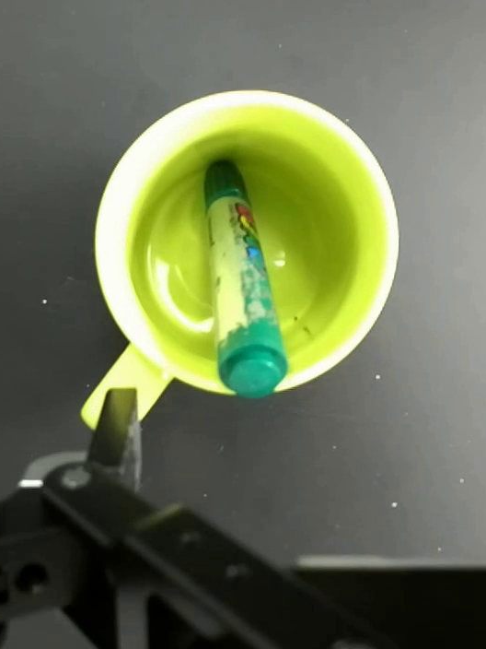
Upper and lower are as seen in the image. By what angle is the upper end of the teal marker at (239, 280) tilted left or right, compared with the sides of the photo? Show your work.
Ends: upper (219, 159); lower (259, 397)
Result: left by 9 degrees
